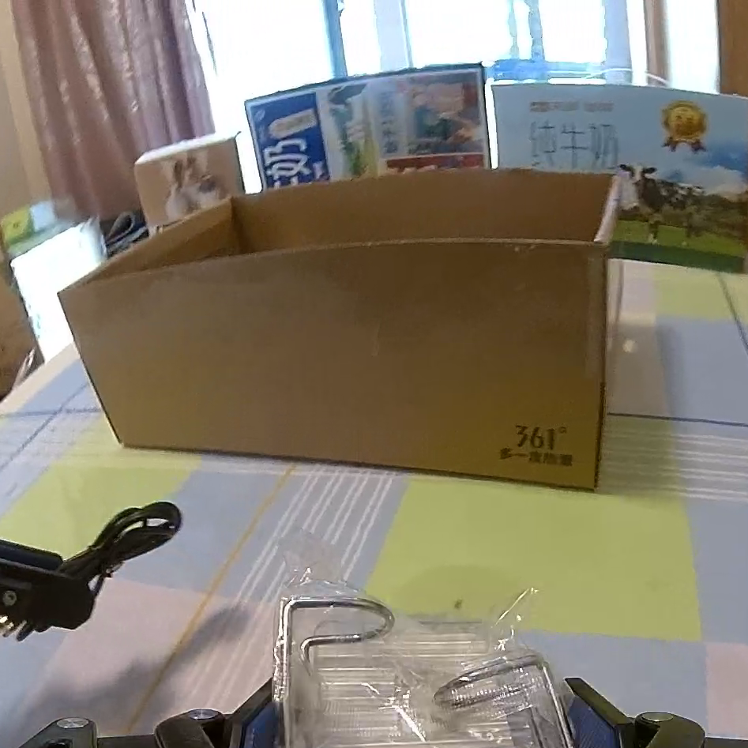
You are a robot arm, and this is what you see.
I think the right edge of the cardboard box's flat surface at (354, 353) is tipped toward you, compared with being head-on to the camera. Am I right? Yes.
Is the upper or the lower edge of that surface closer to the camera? The upper edge.
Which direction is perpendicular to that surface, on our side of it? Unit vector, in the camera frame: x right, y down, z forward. [-0.36, 0.49, -0.79]
